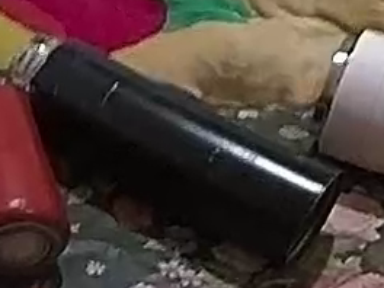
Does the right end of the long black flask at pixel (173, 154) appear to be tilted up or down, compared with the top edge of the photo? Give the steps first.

Ends: right (318, 236); left (31, 64)
Result: down

